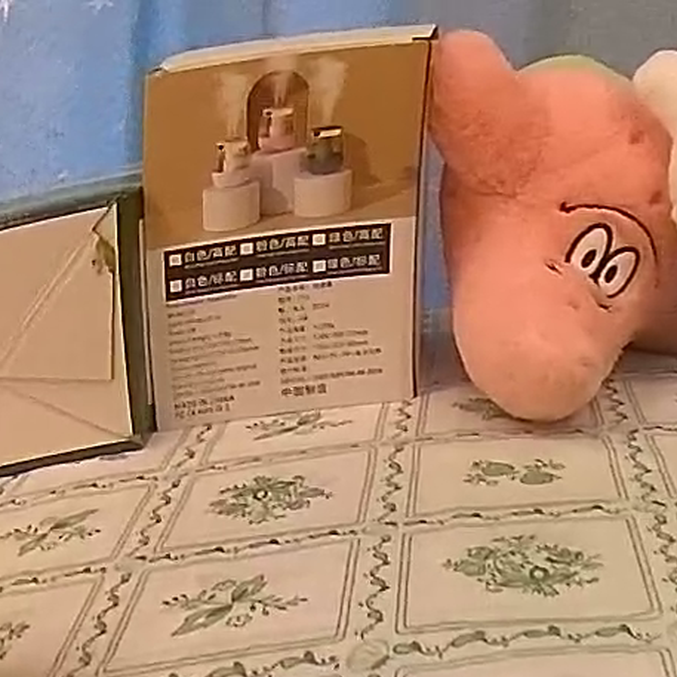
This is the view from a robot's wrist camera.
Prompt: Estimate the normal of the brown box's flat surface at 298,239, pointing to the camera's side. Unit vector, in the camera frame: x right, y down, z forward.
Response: x=-0.09, y=0.25, z=-0.96

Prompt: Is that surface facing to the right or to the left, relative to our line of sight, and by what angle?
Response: 8° left

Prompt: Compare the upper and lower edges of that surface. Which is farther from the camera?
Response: lower

